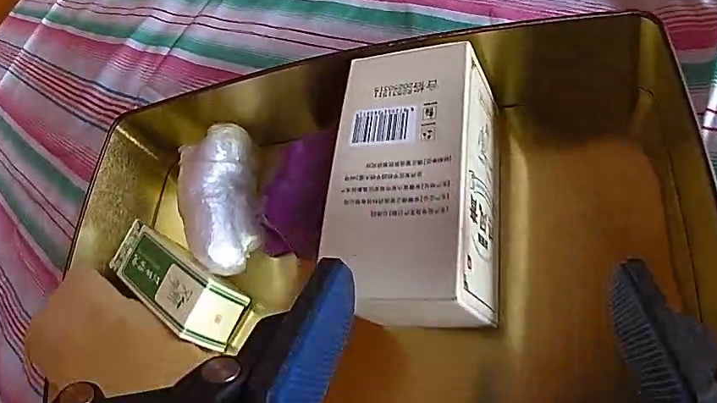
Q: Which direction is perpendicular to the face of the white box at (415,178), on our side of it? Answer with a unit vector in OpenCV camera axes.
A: x=-0.44, y=-0.38, z=-0.82
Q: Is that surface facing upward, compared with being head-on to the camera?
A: yes
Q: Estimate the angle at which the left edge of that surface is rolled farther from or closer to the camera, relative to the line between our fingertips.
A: 14 degrees farther
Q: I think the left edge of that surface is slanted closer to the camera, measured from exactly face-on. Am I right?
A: no
